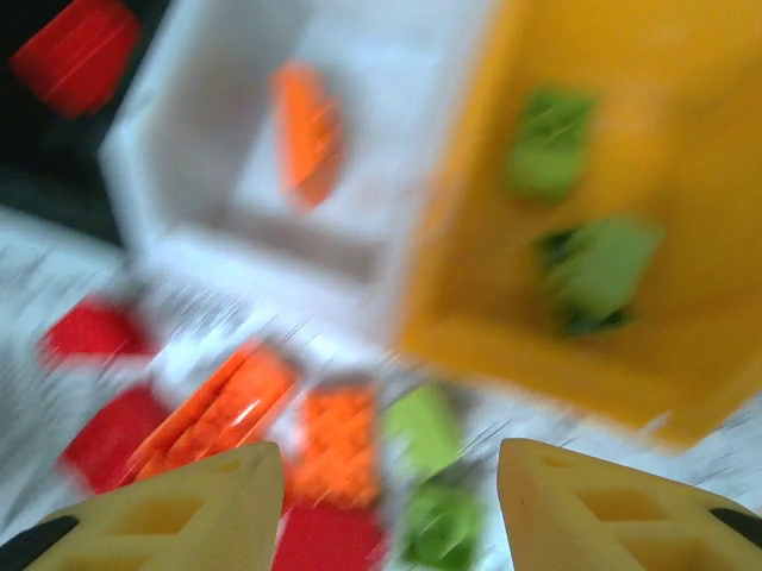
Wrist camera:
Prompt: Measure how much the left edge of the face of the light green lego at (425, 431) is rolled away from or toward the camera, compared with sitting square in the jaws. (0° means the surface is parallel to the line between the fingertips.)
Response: 8 degrees away from the camera

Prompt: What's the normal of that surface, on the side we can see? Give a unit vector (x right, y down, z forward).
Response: [-0.15, -0.16, -0.98]

